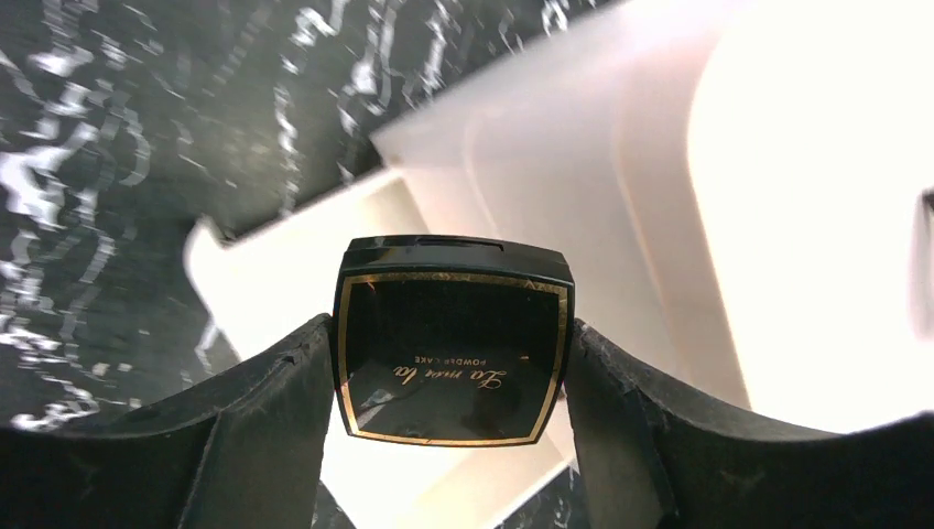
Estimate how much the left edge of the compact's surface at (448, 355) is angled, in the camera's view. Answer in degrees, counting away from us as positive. -2
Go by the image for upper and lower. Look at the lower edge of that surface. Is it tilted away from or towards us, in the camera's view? away
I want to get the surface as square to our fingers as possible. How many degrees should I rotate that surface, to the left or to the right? turn it left by 3 degrees
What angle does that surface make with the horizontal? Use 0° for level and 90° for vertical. 29 degrees
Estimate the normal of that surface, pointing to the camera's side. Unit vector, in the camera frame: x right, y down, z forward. (0.06, 0.45, -0.89)
